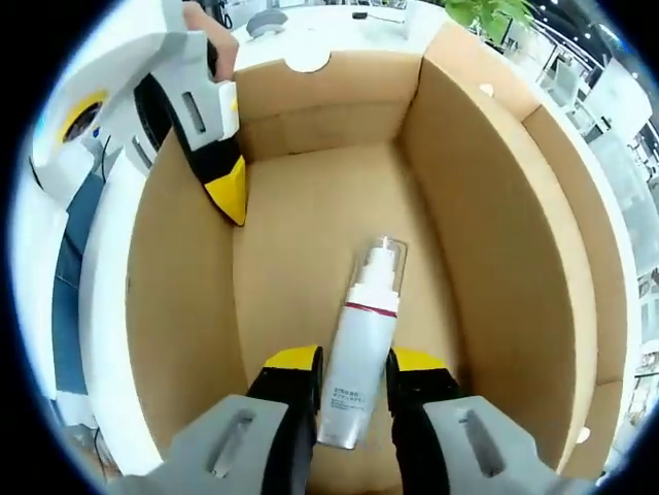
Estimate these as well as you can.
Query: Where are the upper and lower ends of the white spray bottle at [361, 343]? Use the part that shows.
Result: [385, 236] and [330, 445]
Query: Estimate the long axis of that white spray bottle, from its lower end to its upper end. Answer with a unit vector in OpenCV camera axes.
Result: x=0.29, y=-0.83, z=0.48
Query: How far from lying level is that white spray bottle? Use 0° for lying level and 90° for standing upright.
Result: 9 degrees
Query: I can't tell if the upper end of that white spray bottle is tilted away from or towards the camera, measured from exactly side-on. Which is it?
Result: away
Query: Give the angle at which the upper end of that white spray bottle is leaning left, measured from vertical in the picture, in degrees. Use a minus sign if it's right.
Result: -15
